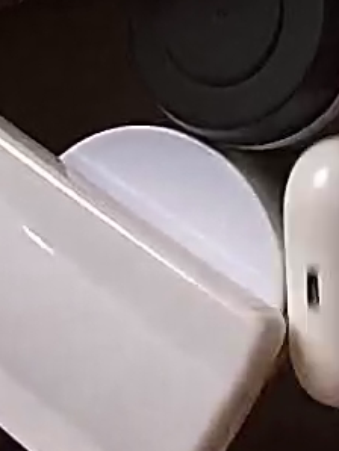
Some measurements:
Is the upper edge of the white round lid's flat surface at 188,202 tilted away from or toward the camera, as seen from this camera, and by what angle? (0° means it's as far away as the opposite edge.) 2 deg away
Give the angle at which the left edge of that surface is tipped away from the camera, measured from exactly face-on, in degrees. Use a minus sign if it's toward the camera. 23
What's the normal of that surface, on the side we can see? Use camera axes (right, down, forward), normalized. x=-0.41, y=-0.02, z=-0.91
